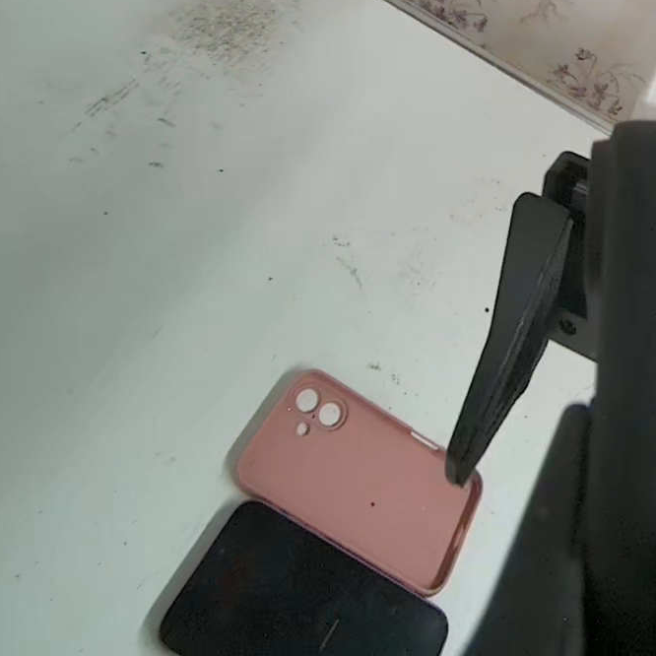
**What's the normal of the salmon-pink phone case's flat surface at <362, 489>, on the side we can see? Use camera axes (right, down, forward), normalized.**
[0.20, -0.44, -0.88]

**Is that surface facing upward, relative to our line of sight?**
Yes.

